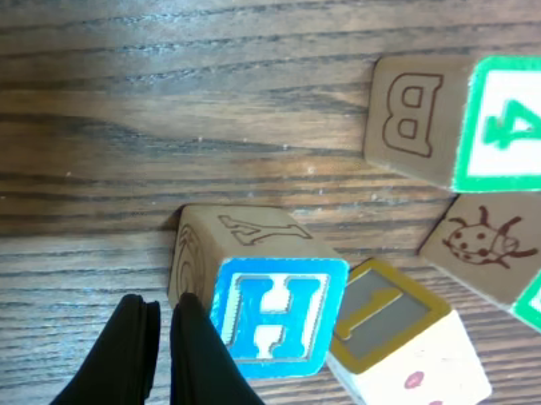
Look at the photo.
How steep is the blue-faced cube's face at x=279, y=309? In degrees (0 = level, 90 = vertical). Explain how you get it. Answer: Normal (right, down, forward): (0.39, 0.32, -0.86)
Up: (0.42, 0.31, -0.85)
Result: 2 degrees
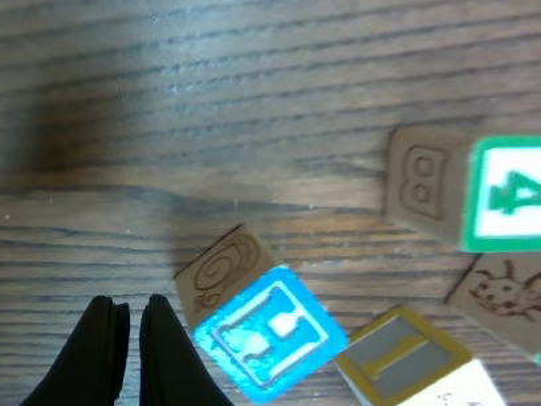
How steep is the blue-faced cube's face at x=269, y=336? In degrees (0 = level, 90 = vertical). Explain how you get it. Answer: Normal (right, down, forward): (0.31, 0.21, -0.93)
Up: (0.35, 0.24, -0.90)
Result: 3 degrees
